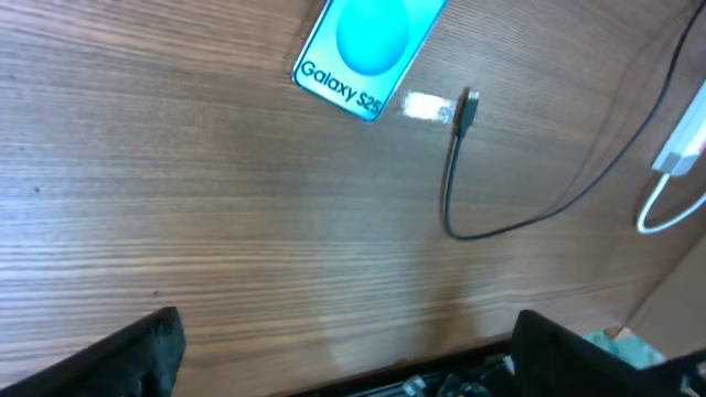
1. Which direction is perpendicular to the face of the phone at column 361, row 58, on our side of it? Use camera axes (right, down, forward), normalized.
(0.39, 0.48, -0.79)
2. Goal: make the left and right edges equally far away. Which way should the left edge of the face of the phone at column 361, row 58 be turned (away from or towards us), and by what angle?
Turn it 24 degrees away from us.
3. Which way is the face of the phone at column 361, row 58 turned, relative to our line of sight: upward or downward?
Down.
